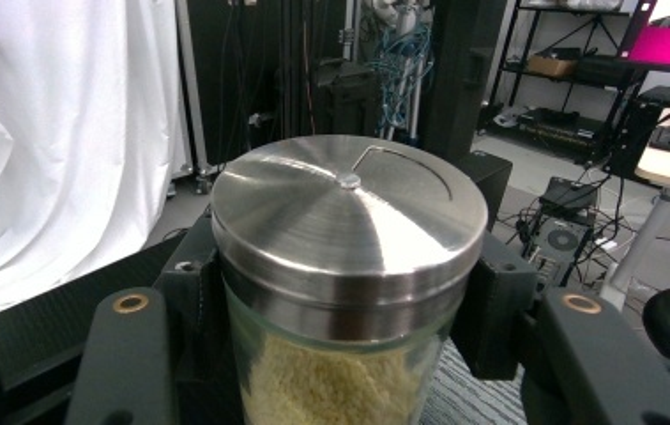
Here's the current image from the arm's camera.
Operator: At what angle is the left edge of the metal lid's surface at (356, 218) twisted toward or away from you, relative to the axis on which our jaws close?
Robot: 0°
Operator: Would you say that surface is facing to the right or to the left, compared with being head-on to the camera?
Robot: right
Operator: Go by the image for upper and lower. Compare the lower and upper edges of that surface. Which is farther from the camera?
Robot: upper
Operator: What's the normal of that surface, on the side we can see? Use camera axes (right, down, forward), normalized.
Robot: [0.08, -0.82, -0.57]
